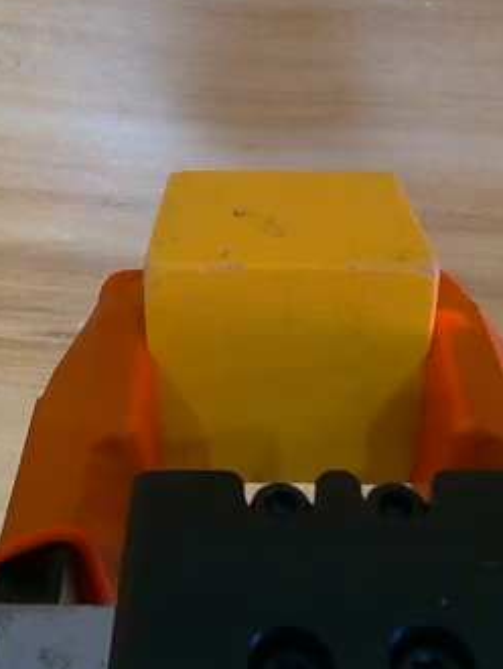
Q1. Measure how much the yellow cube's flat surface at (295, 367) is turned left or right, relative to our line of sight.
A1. 4° right

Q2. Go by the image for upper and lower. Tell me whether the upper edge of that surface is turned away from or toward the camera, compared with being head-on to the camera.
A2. toward the camera

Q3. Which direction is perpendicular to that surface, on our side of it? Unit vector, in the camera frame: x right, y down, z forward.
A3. [0.01, 0.52, -0.85]

